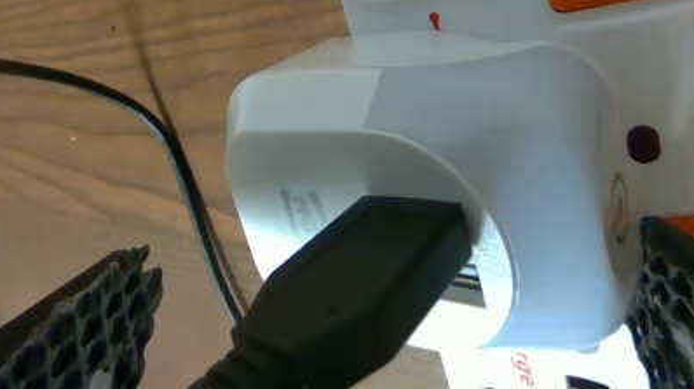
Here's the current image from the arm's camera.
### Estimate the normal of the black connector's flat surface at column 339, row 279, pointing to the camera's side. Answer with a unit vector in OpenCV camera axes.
(-0.20, -0.88, -0.43)

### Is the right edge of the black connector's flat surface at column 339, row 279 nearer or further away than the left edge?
nearer

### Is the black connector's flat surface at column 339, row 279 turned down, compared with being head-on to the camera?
no

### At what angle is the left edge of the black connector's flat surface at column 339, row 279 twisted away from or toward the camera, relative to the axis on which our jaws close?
11° away from the camera

